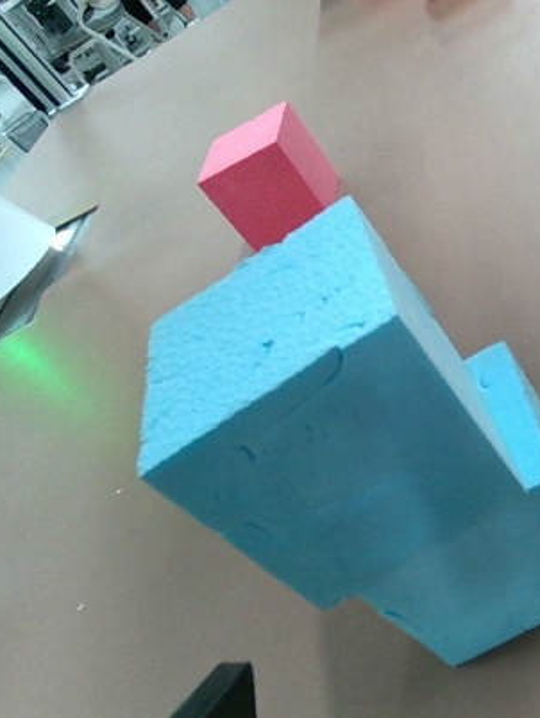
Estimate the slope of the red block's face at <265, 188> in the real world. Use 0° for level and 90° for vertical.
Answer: 89°.
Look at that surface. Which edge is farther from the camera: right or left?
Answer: The left edge.
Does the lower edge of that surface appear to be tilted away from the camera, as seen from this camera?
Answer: Yes.
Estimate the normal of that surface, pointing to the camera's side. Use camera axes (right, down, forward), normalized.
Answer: [-0.14, 0.65, -0.74]
